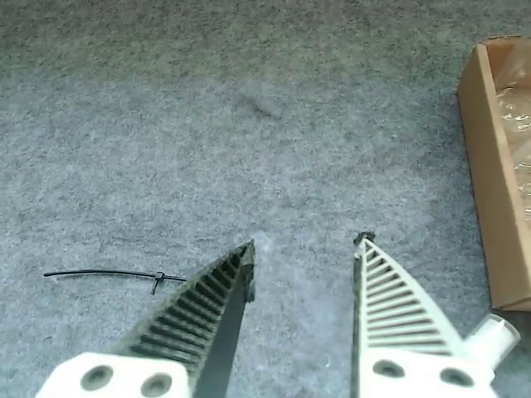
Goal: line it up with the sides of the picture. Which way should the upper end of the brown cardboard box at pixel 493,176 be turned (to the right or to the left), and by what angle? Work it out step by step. Ends: upper 465,47; lower 520,310
Result: Turn it to the right by 12°
